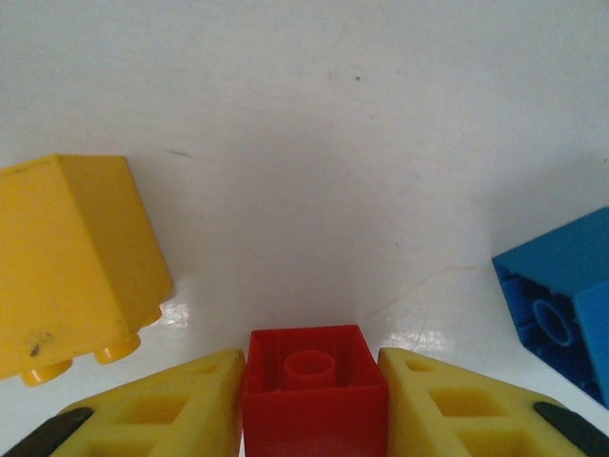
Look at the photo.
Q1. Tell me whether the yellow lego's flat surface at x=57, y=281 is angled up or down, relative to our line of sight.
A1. Down

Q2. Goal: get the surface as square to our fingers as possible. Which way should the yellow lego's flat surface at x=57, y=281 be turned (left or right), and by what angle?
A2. Turn it 5° left

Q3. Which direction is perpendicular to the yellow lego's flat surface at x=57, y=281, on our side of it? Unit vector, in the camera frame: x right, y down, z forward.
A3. (0.08, 0.20, -0.98)

